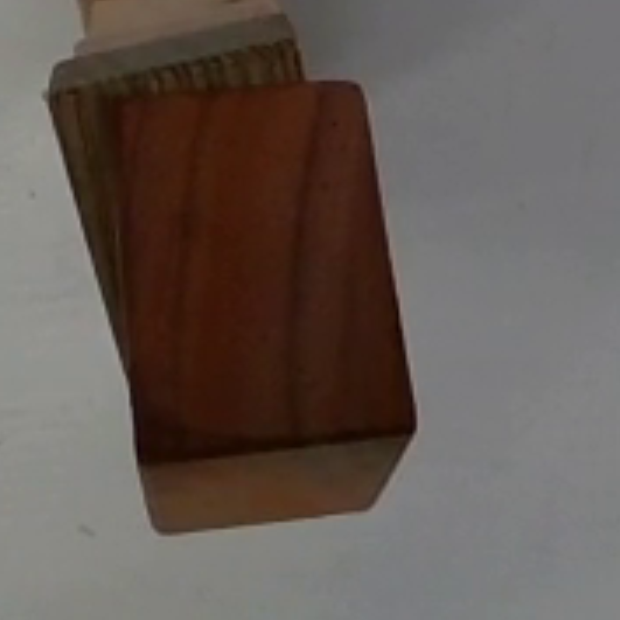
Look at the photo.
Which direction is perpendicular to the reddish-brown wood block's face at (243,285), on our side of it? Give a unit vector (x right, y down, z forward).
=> [0.13, 0.41, -0.90]
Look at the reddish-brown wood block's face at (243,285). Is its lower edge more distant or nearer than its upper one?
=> more distant
